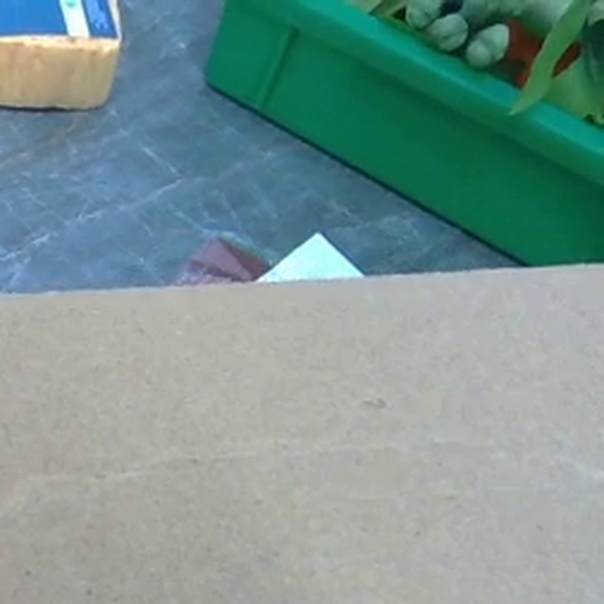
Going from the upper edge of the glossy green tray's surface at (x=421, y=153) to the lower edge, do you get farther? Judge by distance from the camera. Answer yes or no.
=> Yes
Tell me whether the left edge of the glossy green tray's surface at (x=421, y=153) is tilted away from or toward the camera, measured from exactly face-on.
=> Away from the camera
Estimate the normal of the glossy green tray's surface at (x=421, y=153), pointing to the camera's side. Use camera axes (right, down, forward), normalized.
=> (-0.52, 0.59, -0.62)
